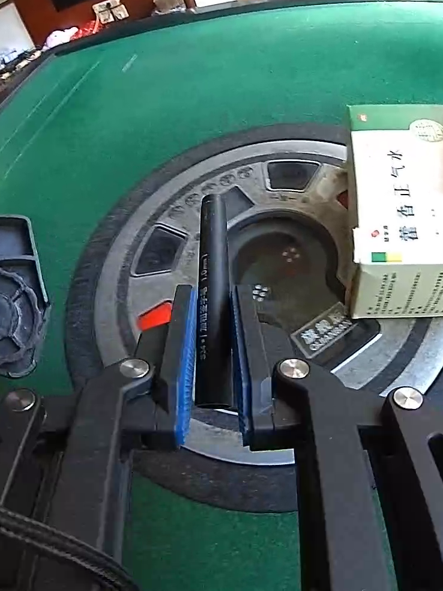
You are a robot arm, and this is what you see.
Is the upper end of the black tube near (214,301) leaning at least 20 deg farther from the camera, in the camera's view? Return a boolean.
true
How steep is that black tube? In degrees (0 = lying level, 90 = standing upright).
4 deg
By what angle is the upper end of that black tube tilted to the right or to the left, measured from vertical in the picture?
right by 1 deg
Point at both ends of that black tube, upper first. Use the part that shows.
(216,194) and (212,408)
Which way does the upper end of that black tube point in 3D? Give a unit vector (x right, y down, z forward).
(0.00, -0.83, 0.56)
